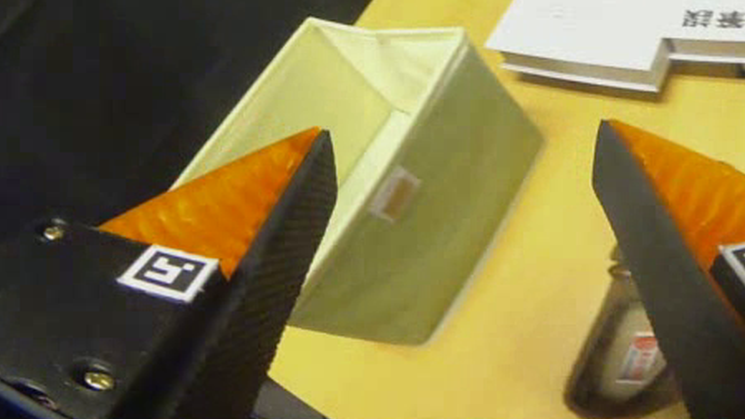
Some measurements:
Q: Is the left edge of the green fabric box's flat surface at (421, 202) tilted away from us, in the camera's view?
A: No.
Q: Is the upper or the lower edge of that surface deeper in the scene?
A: Lower.
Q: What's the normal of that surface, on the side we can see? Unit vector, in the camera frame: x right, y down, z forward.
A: (0.69, 0.29, -0.66)
